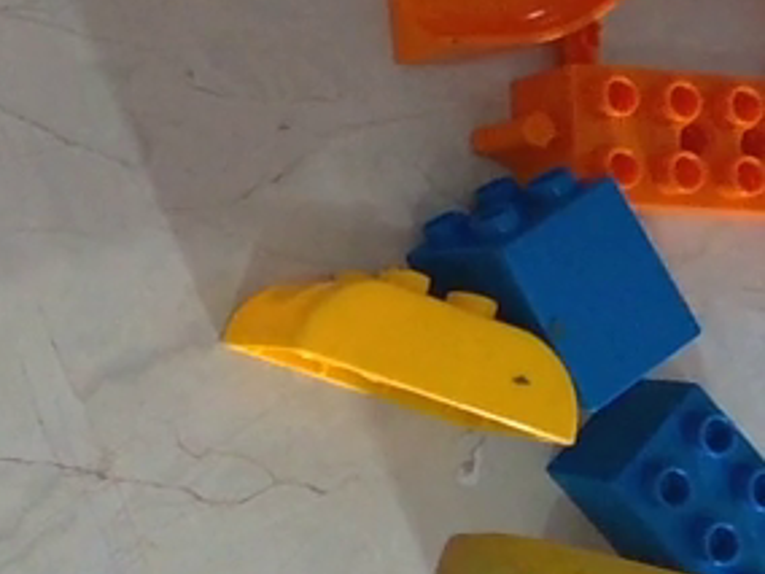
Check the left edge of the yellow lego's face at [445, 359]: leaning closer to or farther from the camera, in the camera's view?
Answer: Closer.
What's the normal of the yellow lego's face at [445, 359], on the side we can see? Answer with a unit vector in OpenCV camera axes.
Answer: (0.55, -0.02, -0.84)
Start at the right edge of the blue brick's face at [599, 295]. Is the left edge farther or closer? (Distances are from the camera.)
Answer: Closer.
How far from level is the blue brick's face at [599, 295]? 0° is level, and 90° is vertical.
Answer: 1°.
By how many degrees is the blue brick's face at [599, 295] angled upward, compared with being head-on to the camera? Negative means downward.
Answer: 2
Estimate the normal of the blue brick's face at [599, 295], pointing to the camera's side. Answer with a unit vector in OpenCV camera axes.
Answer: (0.54, -0.03, -0.84)
